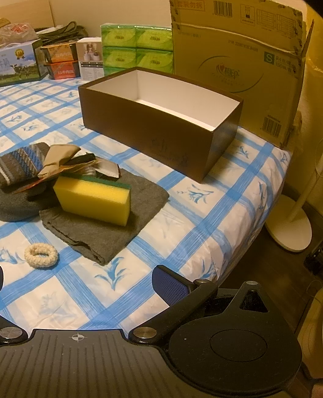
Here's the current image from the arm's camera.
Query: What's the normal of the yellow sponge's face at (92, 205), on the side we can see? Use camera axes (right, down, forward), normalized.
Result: x=-0.18, y=0.75, z=-0.64
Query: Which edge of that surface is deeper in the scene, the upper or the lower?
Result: the lower edge
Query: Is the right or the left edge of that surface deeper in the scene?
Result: the left edge
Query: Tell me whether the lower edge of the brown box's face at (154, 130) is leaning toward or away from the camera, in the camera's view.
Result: away from the camera
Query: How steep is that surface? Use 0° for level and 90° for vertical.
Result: 90 degrees
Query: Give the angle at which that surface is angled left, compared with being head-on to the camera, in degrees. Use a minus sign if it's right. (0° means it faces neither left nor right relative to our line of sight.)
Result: 37
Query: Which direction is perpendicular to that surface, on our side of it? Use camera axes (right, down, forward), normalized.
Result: x=-0.56, y=0.55, z=-0.61
